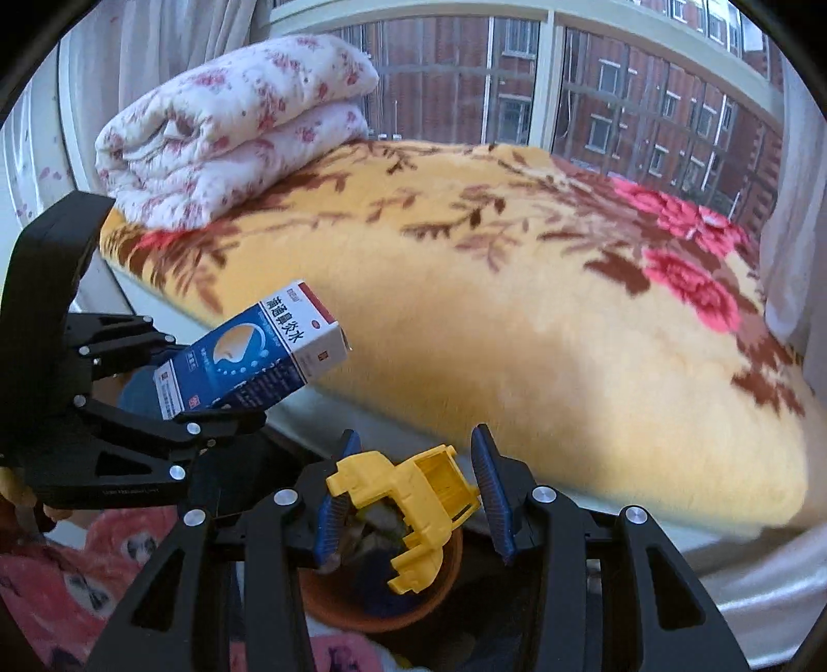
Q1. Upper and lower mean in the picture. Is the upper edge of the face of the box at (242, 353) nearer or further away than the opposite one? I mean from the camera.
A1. Further away.

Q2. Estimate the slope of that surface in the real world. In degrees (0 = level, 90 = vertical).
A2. 8 deg.

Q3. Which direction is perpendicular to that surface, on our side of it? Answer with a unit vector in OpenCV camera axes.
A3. [0.02, -0.61, -0.80]

